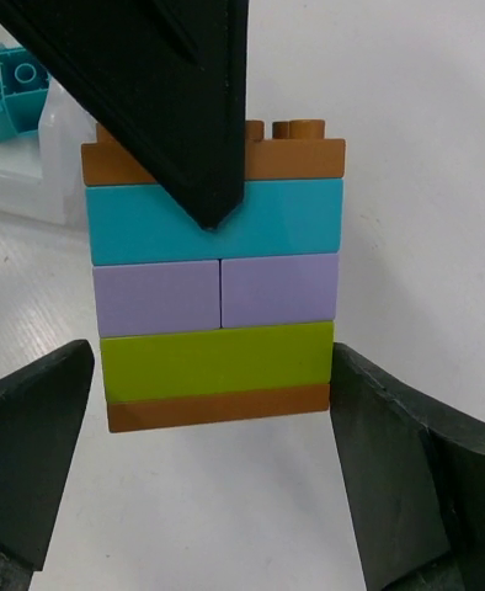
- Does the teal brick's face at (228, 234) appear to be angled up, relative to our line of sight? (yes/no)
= No
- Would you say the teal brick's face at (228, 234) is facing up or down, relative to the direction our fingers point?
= Up
